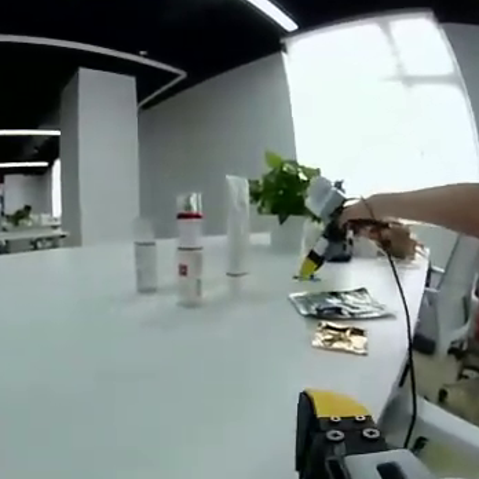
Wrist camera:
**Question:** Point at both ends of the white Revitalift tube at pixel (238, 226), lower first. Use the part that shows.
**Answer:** (236, 277) and (238, 175)

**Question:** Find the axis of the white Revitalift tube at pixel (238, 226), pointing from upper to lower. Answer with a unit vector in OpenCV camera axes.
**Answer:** x=-0.04, y=1.00, z=0.03

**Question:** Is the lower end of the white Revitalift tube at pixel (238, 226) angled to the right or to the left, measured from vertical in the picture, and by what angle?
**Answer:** Left by 1 degree

